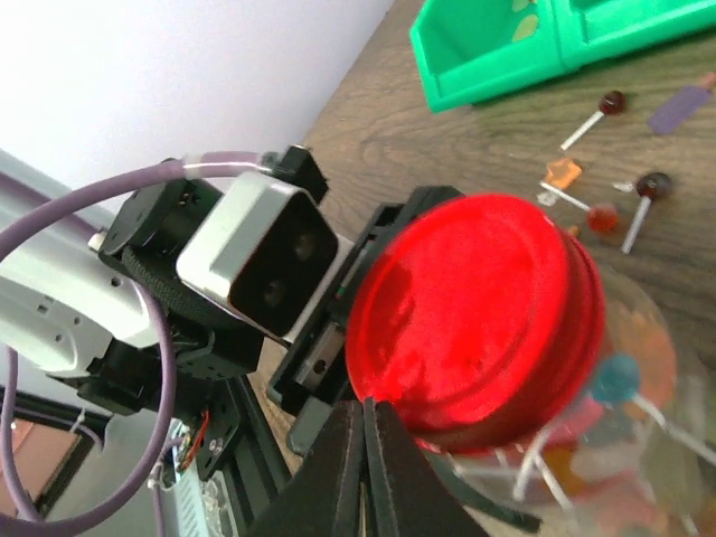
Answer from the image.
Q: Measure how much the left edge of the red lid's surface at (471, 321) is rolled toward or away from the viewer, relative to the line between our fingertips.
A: 43° away
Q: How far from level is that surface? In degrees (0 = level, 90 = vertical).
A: 3°
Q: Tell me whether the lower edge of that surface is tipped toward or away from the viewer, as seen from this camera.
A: toward
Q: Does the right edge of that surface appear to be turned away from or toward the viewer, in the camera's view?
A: toward
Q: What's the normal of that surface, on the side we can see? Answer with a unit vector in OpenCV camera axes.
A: x=-0.69, y=-0.45, z=-0.56
